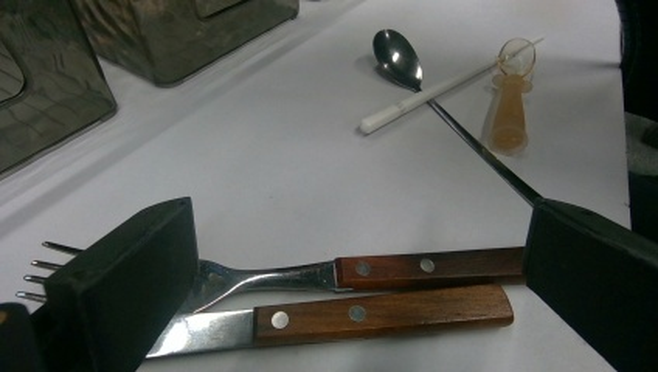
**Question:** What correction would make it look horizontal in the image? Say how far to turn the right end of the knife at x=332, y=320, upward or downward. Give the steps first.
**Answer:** Ends: right x=509, y=301; left x=149, y=339
Result: turn it down by 6°

